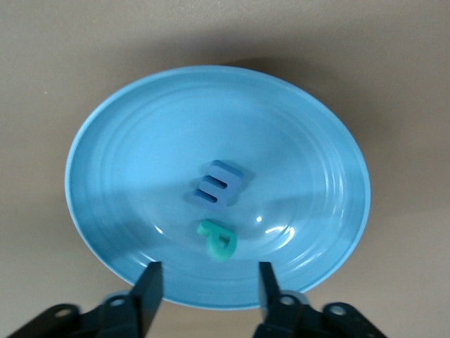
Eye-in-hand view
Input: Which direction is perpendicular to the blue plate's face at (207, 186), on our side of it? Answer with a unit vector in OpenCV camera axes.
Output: (-0.04, 0.50, -0.87)
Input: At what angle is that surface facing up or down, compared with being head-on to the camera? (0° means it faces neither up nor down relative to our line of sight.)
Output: Down by 34 deg
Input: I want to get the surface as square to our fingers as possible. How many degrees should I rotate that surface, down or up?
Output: Turn it up by 25 deg
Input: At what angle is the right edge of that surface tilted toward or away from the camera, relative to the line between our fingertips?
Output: Toward the camera by 2 deg
